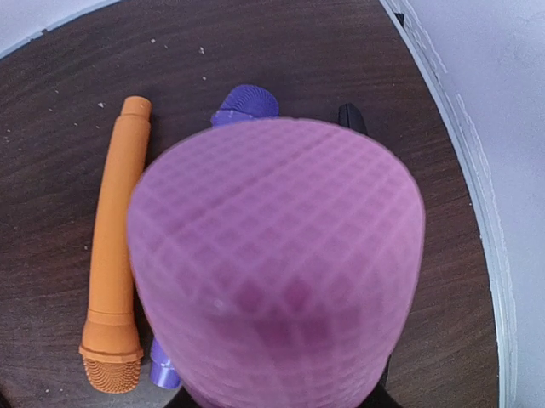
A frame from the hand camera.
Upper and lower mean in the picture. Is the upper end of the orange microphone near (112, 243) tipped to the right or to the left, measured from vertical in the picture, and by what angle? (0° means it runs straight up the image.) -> 5° right
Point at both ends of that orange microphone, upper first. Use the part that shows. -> (138, 96) and (112, 393)
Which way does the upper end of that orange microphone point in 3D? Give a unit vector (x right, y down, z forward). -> [0.01, -0.97, 0.26]
